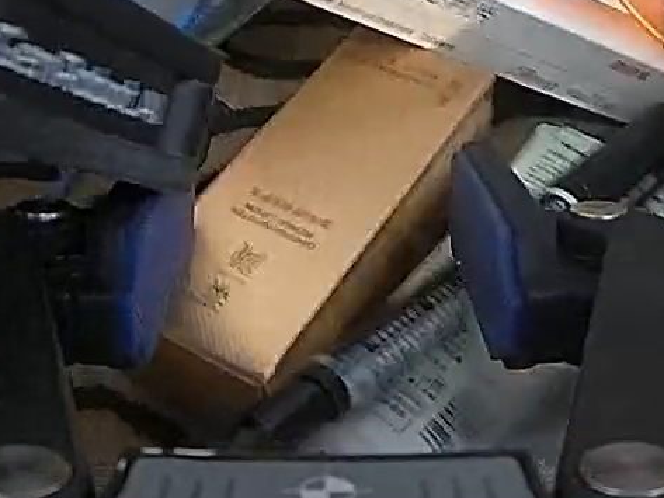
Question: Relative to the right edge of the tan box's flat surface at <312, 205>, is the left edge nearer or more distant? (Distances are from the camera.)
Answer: Nearer

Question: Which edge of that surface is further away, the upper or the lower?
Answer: The upper edge

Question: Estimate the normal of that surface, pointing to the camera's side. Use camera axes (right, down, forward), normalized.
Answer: [0.13, -0.60, -0.79]

